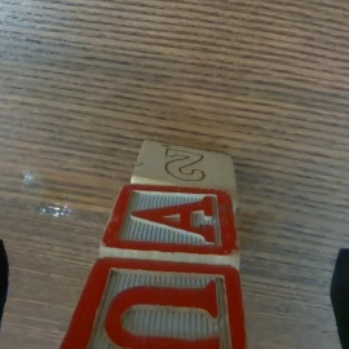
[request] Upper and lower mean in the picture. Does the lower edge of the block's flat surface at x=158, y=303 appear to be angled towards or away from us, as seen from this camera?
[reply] towards us
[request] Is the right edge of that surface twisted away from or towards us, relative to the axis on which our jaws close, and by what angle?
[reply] away from us by 3°
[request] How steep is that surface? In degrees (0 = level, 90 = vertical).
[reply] 87°
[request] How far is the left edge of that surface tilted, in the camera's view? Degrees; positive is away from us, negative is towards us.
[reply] -3
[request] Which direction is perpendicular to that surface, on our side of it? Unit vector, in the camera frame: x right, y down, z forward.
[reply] (0.05, -0.87, -0.49)
